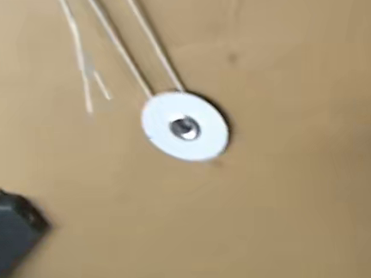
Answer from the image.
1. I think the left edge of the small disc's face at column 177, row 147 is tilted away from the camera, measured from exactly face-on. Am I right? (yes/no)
yes
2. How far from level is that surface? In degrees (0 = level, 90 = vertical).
77°
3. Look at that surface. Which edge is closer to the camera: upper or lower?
the upper edge
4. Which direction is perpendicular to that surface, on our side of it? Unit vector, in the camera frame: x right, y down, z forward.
(-0.34, 0.67, -0.66)
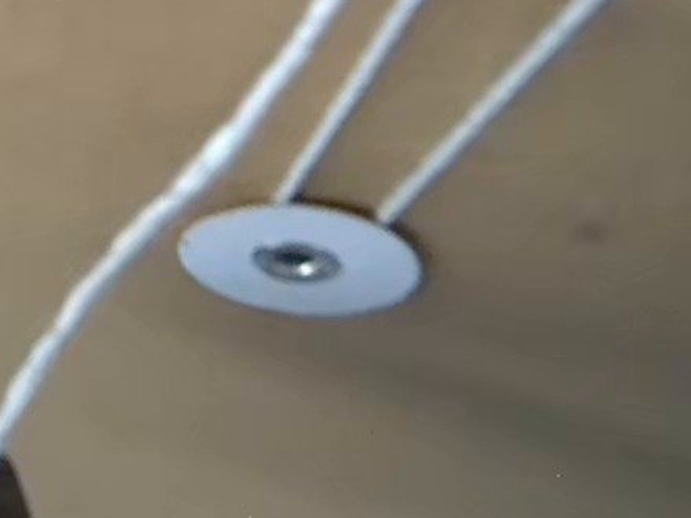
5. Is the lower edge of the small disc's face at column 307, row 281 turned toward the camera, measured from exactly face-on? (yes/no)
no
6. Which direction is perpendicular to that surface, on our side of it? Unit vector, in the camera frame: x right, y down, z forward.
(-0.06, 0.88, -0.48)
